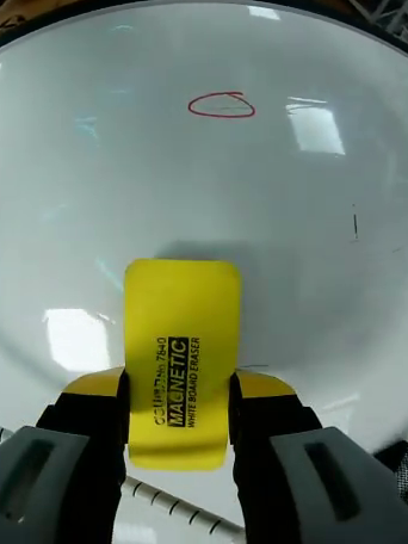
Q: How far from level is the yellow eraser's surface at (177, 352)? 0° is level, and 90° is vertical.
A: 6 degrees
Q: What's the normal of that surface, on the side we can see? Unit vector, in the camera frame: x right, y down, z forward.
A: [0.13, -0.10, -0.99]
